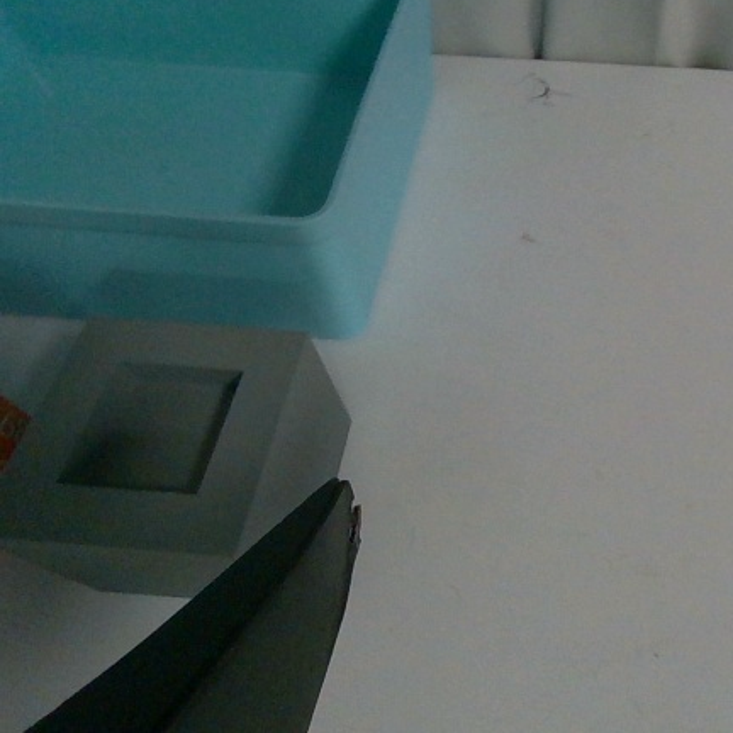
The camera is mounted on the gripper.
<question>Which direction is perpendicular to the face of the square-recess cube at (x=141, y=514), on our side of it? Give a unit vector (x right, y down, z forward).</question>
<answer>x=-0.19, y=-0.54, z=-0.82</answer>
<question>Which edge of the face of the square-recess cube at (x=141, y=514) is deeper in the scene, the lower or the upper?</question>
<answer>The upper edge.</answer>
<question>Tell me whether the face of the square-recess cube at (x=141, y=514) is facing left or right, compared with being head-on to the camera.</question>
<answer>Left.</answer>
